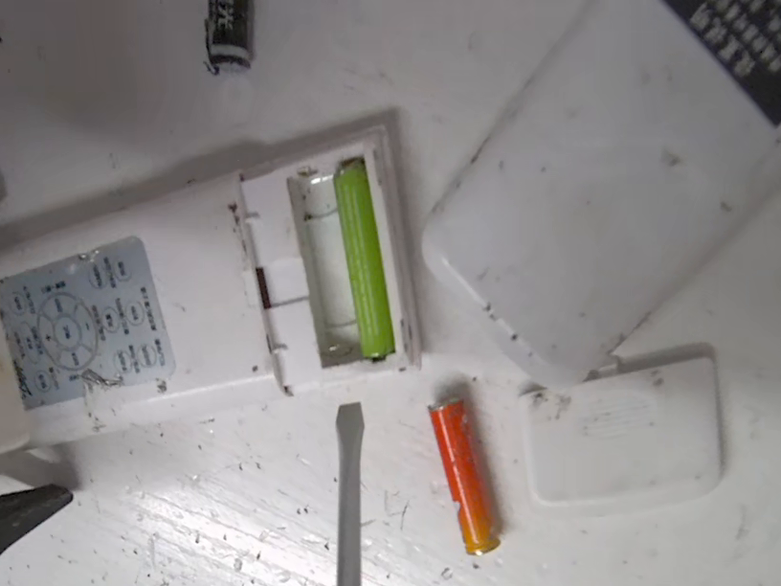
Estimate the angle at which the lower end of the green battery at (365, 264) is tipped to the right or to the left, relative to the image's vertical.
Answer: right by 9°
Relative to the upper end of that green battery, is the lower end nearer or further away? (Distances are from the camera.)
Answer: nearer
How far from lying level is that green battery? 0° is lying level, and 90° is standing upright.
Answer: 7°
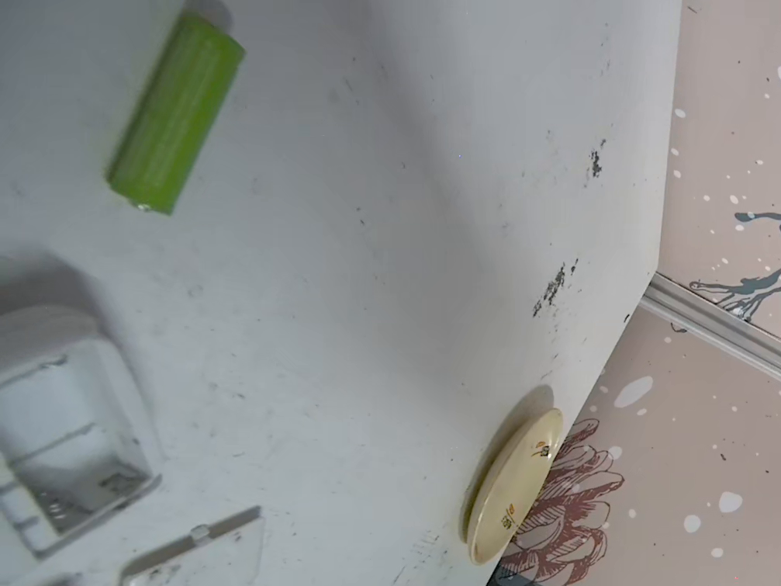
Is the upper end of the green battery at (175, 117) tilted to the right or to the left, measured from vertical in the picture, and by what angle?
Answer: right by 24°
